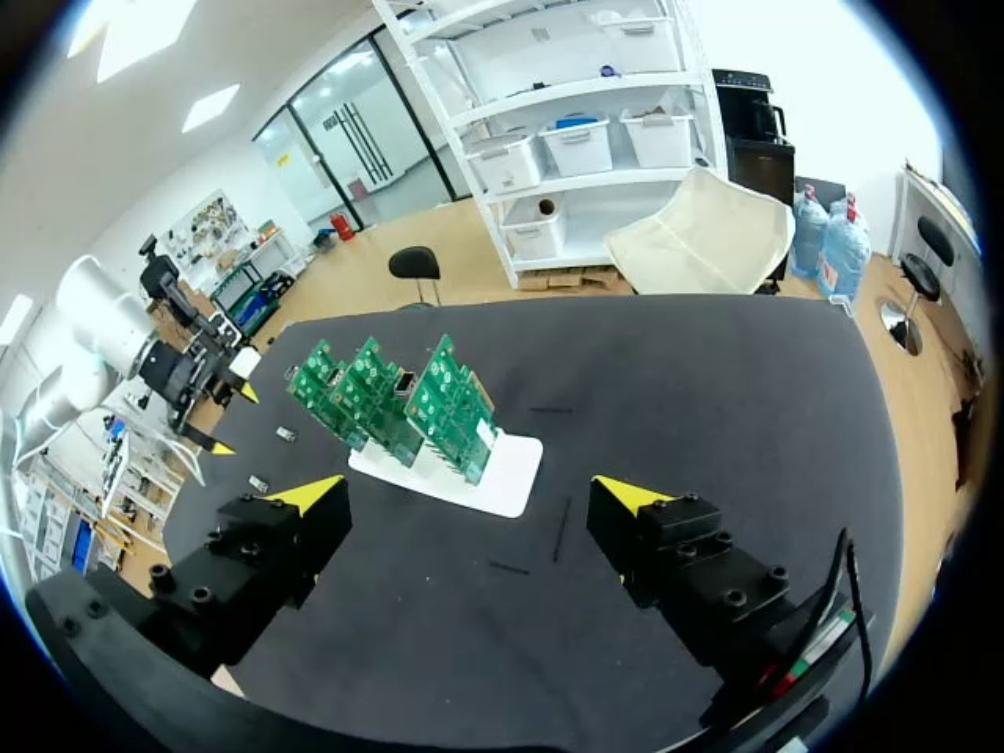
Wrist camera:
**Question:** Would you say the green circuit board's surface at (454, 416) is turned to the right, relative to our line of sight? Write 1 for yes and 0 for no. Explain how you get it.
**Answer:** Normal (right, down, forward): [0.90, 0.06, -0.44]
Result: 1

